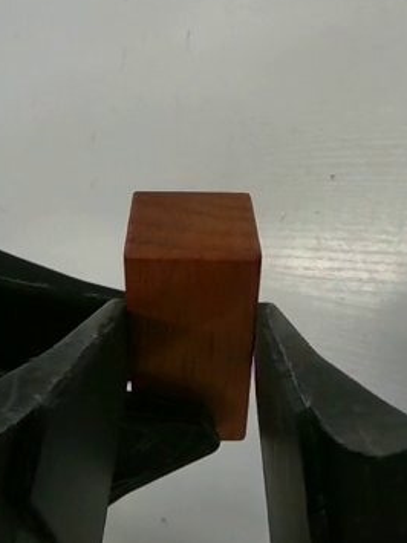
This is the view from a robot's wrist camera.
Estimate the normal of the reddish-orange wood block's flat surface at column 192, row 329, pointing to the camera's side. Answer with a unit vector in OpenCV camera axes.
(-0.02, 0.54, -0.84)

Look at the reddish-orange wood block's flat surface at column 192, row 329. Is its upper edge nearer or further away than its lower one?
Nearer.

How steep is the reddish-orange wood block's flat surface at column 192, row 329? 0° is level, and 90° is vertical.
50°.

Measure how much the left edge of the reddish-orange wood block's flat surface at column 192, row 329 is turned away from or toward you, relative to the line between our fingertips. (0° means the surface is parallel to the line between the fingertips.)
0°.

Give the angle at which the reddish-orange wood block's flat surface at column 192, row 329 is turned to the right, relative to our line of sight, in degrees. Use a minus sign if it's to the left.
-2

